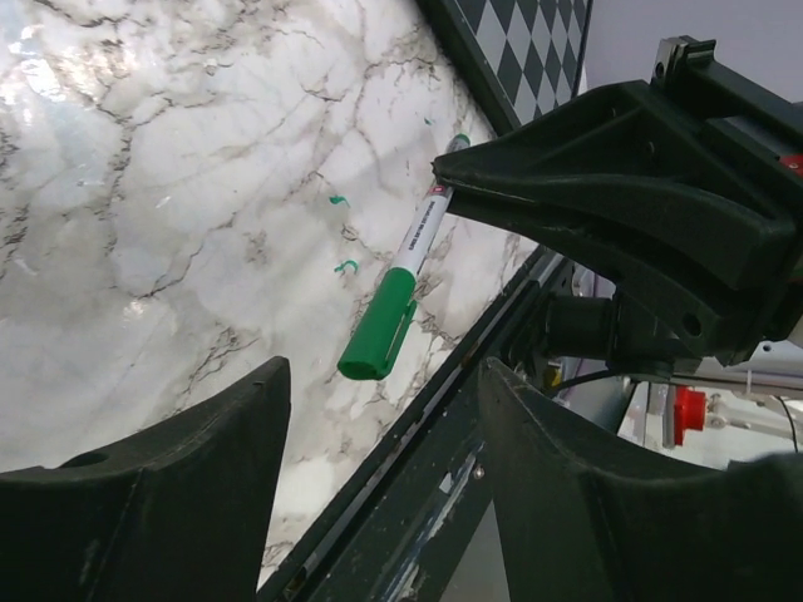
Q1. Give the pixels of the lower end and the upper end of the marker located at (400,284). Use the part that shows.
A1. (359,382) and (441,183)

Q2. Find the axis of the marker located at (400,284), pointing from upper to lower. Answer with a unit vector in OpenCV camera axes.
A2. [-0.27, 0.69, -0.67]

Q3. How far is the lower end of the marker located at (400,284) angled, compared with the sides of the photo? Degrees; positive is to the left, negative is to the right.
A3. 22

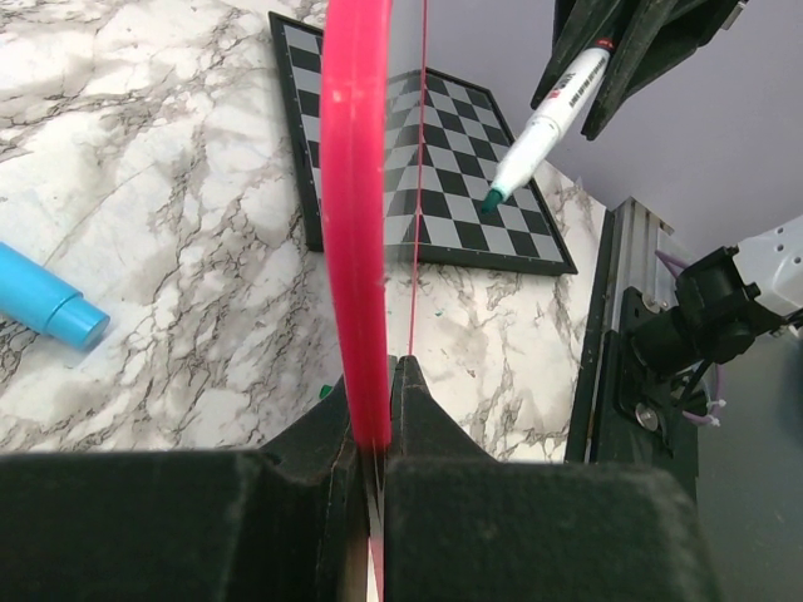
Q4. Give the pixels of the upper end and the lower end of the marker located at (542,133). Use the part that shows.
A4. (610,38) and (484,213)

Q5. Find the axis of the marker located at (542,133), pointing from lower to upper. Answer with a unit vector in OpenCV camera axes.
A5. [0.52, -0.70, 0.49]

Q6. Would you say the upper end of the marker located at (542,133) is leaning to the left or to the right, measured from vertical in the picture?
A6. Right

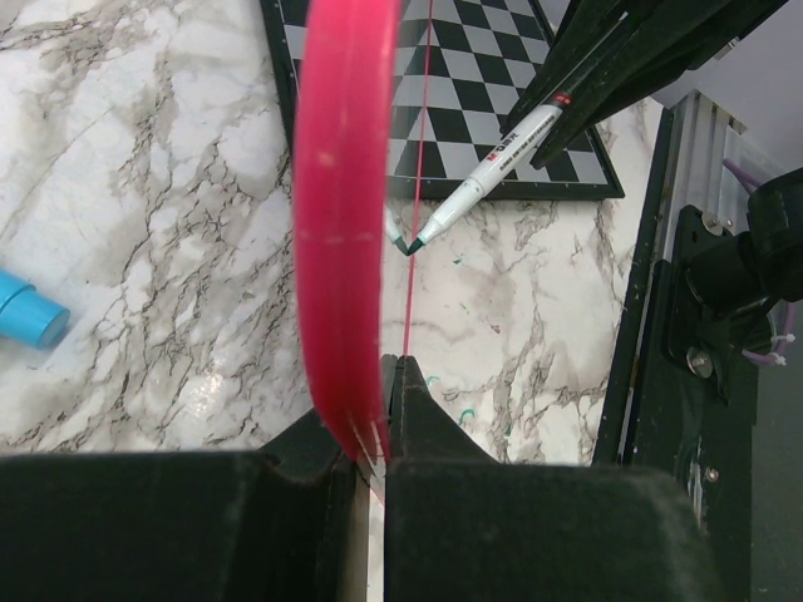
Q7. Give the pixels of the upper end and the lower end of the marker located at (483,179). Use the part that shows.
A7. (567,94) and (409,254)

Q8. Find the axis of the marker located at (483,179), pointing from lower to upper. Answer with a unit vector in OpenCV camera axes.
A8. [0.69, -0.71, 0.14]

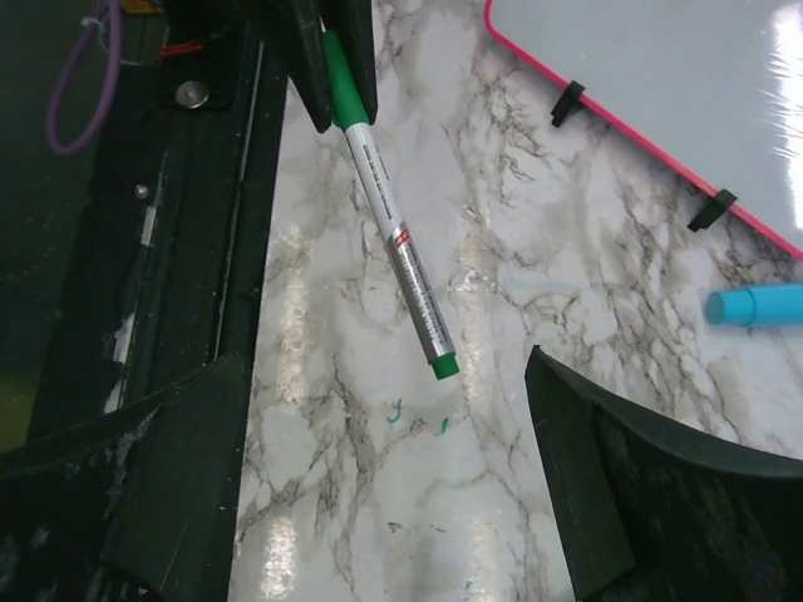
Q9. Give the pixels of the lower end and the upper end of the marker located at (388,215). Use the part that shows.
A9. (447,377) and (322,33)

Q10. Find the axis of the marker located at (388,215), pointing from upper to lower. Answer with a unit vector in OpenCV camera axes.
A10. [0.33, 0.93, -0.14]

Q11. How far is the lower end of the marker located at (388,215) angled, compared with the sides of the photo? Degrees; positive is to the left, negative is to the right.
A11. -20

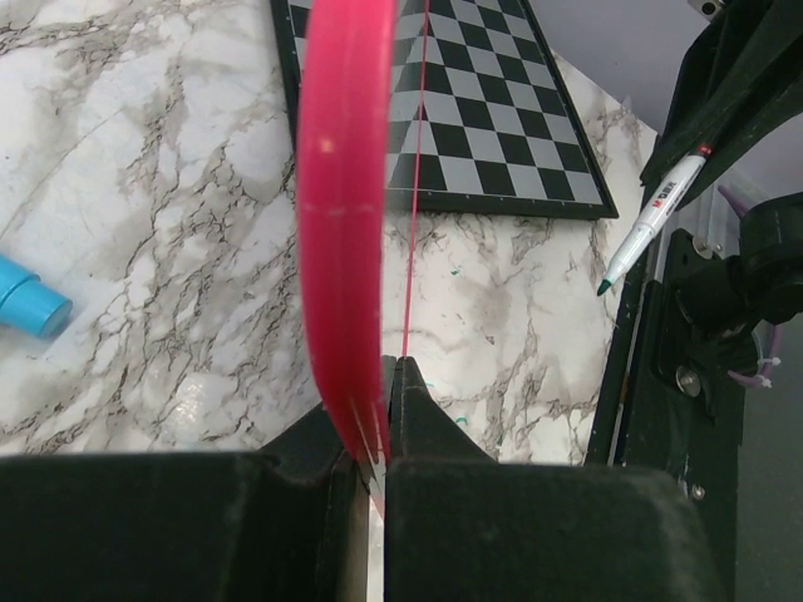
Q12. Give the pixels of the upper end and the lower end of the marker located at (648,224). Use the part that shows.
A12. (704,143) and (598,296)

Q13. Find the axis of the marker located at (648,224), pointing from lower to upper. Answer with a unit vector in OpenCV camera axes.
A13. [0.62, -0.75, 0.23]

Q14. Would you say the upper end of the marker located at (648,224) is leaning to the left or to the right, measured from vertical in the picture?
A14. Right

